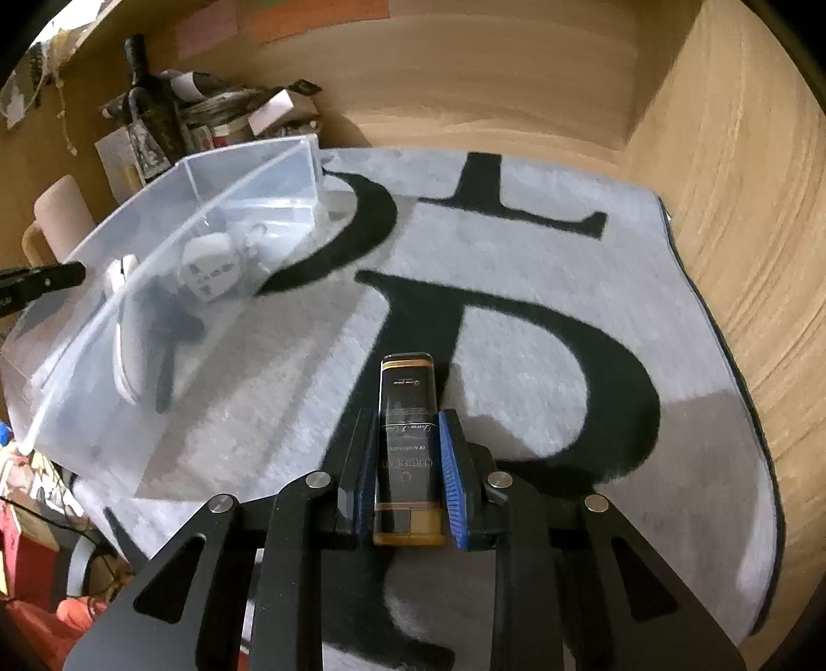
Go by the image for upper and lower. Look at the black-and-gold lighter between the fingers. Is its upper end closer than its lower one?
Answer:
no
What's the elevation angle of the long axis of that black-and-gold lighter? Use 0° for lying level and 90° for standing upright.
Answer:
0 degrees
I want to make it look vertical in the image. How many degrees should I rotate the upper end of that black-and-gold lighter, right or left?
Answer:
0 degrees
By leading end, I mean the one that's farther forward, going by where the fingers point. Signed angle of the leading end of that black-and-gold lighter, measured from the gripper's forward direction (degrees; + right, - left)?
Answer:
1
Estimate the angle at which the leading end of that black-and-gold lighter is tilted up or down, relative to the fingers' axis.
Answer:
36 degrees up
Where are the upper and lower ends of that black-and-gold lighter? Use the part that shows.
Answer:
(409,352) and (408,546)
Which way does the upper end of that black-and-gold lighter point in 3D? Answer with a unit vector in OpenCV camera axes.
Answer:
[0.00, -0.76, 0.65]
